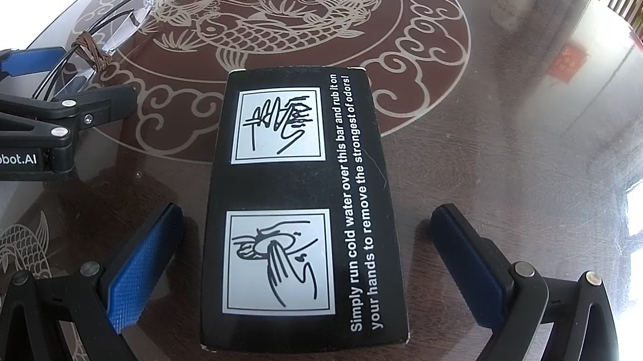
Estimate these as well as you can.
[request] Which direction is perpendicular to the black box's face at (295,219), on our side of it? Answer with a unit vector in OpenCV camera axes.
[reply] x=0.06, y=-0.46, z=-0.89
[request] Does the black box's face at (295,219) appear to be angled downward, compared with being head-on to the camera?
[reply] nope
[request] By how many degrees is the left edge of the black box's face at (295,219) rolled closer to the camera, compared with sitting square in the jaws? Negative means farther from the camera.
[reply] 1
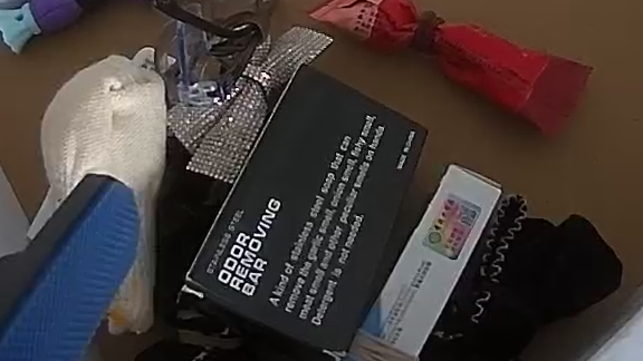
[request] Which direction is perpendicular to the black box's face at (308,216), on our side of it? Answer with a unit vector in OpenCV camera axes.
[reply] x=0.23, y=-0.37, z=-0.90
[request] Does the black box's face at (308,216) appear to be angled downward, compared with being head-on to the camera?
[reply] nope
